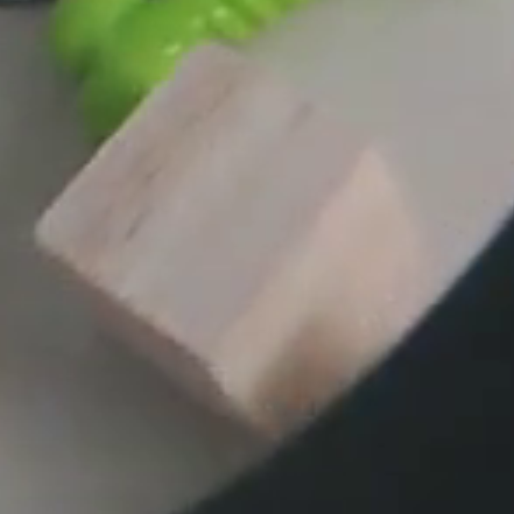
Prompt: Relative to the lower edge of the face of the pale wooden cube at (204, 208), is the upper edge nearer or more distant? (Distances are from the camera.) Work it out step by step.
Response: Normal (right, down, forward): [-0.17, -0.43, -0.89]
Result: More distant

